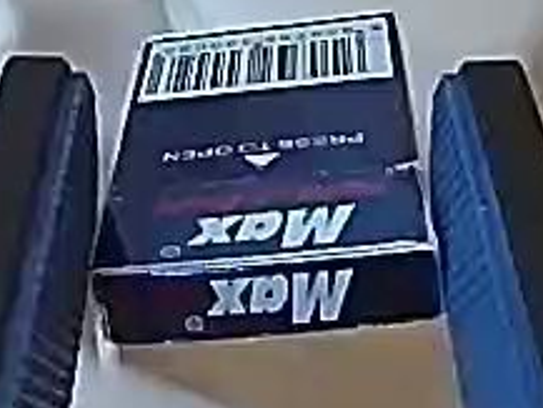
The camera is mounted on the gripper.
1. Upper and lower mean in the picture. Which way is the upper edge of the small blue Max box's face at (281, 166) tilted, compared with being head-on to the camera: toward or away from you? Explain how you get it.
Normal (right, down, forward): x=-0.09, y=-0.75, z=-0.66
Result: Away.
